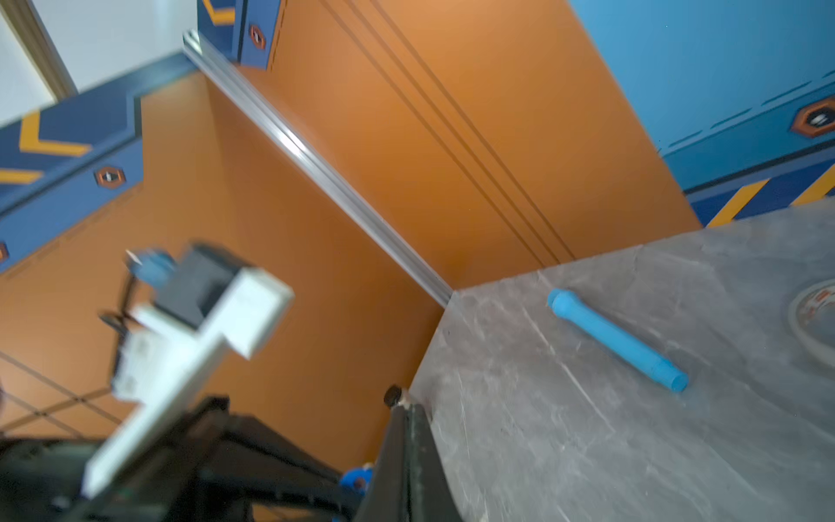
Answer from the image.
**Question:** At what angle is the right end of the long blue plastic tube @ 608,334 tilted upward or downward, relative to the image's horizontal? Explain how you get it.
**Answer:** Ends: right 685,387; left 550,293
Result: Downward by 35°

